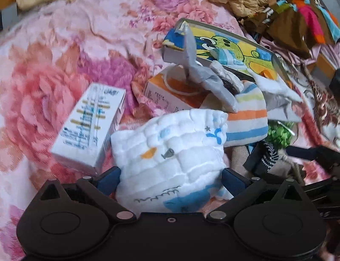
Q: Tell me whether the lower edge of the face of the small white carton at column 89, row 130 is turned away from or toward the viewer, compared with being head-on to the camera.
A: Toward the viewer
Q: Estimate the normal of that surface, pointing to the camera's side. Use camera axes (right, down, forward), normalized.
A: (0.29, -0.54, -0.79)
